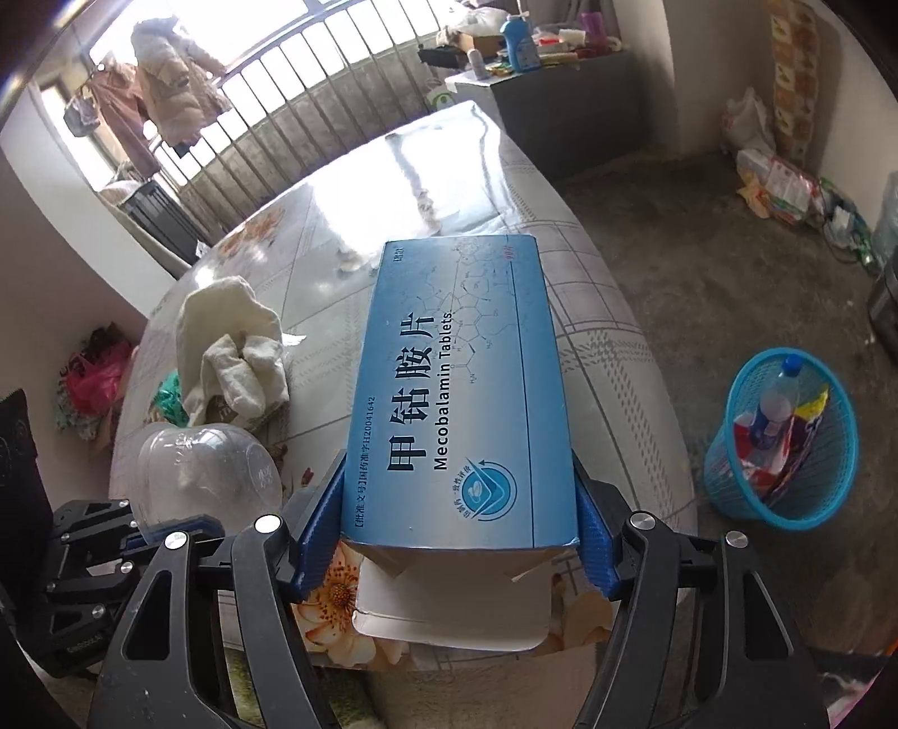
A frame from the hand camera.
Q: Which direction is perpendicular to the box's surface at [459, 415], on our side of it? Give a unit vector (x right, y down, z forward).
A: (-0.11, -0.51, -0.86)
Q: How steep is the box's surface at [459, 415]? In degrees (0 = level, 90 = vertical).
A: 14°
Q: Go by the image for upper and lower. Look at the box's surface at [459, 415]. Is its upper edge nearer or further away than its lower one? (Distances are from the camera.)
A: Further away
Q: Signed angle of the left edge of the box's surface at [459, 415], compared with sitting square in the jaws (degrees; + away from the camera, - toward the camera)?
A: 5
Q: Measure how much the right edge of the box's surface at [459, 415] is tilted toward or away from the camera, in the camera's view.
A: 5° toward
